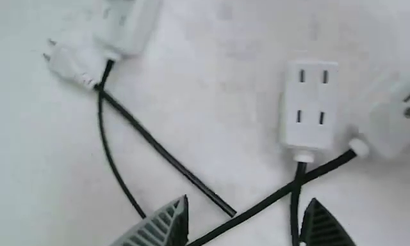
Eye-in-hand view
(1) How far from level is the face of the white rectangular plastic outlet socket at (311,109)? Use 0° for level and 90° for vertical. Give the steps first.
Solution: Normal (right, down, forward): x=-0.16, y=-0.04, z=-0.99
Up: x=-0.18, y=0.07, z=-0.98
Result: 7 degrees
